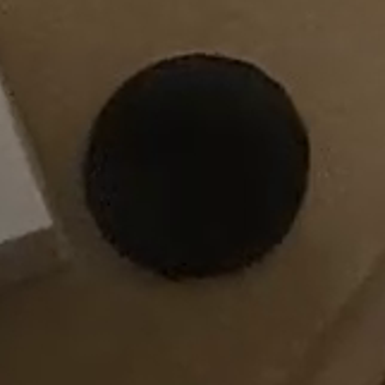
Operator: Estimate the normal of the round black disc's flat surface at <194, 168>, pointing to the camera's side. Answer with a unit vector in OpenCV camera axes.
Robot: (0.04, -0.08, -1.00)
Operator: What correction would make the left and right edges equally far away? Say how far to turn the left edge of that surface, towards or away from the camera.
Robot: Turn it 2 degrees away from the camera.
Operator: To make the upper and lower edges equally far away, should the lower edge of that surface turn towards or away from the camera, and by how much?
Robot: Turn it 5 degrees away from the camera.
